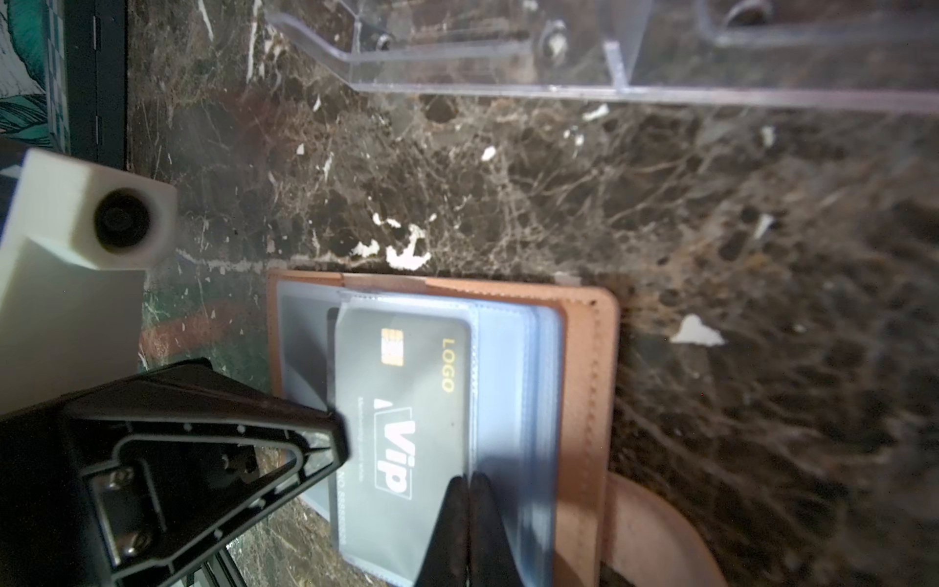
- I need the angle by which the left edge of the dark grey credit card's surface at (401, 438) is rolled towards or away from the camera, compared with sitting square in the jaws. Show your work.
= Normal (right, down, forward): [-0.46, 0.07, -0.89]
Line between the fingertips: [1.00, 0.01, 0.01]
Result: 28° away
